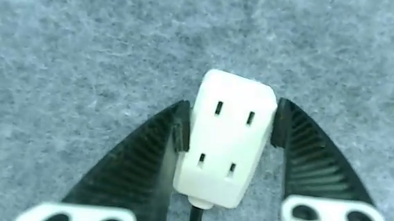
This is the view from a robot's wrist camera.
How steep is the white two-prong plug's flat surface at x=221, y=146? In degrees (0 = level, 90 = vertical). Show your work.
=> Normal (right, down, forward): x=-0.17, y=0.29, z=-0.94
Up: x=-0.11, y=0.37, z=-0.92
Result: 5°.
